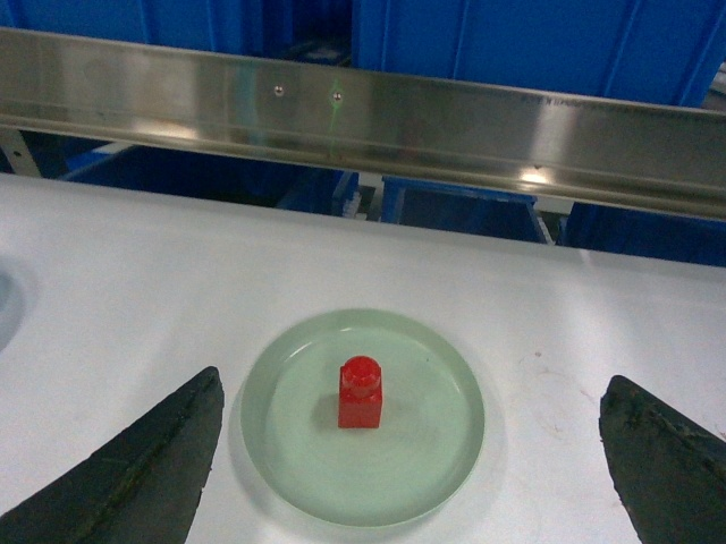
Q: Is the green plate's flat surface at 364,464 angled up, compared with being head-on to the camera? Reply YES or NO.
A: YES
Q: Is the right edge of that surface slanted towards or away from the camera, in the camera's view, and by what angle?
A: Away by 3 deg
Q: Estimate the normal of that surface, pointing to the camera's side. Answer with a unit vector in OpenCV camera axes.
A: (0.05, -0.74, -0.67)
